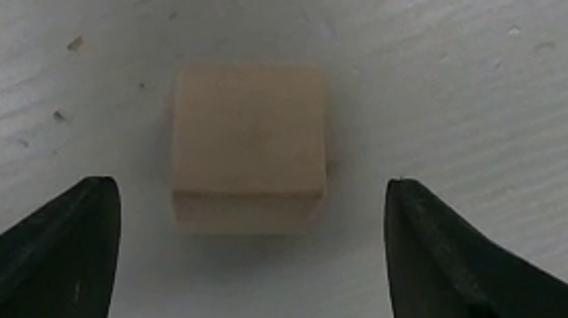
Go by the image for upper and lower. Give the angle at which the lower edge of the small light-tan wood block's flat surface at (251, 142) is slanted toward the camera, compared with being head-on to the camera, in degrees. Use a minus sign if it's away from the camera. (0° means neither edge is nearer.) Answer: 12
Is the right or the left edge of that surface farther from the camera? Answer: right
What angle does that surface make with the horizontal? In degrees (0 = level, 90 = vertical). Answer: 34°
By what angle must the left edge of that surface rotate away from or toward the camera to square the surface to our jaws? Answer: turn it 10° away from the camera
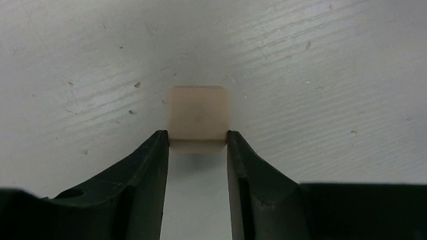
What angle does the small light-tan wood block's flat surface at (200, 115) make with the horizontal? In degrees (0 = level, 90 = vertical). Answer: 21°
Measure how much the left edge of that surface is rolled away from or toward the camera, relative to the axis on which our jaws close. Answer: 3° toward
